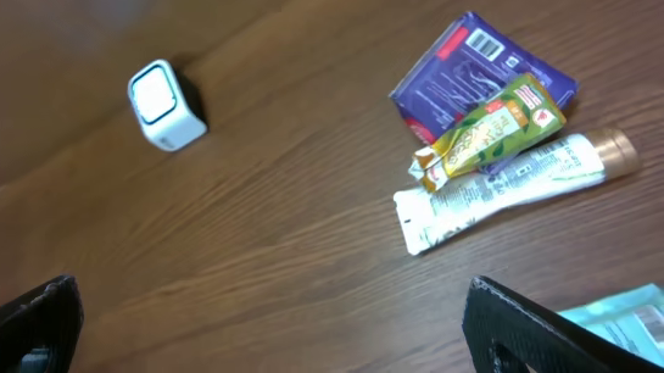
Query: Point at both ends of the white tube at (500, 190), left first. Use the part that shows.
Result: (399, 229) and (629, 141)
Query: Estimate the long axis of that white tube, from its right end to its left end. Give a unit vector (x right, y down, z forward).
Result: (-0.84, 0.40, 0.36)
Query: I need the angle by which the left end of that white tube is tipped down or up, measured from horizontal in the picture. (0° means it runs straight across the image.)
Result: down by 21 degrees
